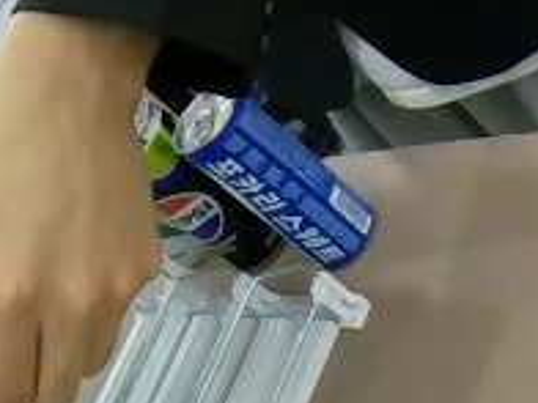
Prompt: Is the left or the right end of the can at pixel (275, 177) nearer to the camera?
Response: The left end

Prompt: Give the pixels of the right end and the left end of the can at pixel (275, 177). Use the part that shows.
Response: (361, 252) and (188, 105)

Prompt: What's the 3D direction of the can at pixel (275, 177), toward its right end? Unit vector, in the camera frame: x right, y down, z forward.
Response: (0.66, 0.55, 0.51)

